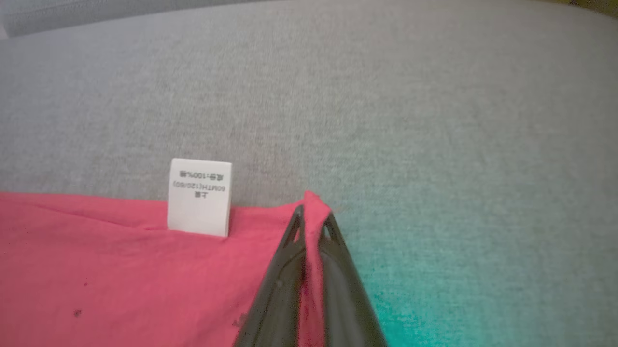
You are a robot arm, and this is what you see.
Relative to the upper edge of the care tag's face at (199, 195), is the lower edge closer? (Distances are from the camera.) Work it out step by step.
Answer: Normal (right, down, forward): (-0.06, 0.12, -0.99)
Result: No.
